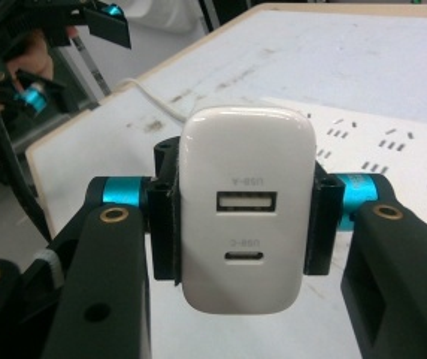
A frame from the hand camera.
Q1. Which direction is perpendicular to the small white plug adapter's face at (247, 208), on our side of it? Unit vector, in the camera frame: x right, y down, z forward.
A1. [-0.01, 0.25, -0.97]

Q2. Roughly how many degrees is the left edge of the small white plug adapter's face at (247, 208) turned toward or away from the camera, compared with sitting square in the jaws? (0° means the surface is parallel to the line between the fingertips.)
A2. 2 degrees away

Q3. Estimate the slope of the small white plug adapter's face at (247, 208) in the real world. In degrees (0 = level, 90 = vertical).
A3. 64 degrees

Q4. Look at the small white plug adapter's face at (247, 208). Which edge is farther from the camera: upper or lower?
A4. lower

